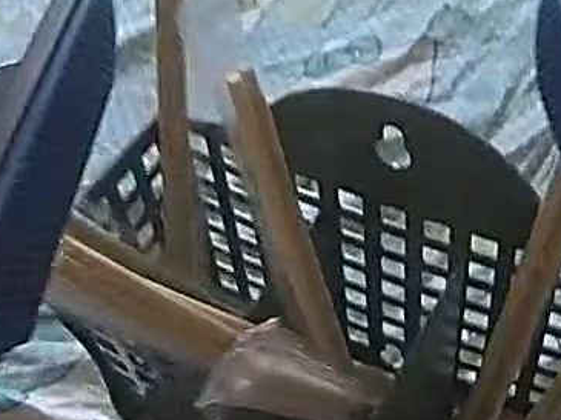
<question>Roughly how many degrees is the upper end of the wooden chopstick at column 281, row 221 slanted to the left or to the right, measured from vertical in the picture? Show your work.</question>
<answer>Ends: upper column 237, row 69; lower column 327, row 370
Result: Left by 17°</answer>
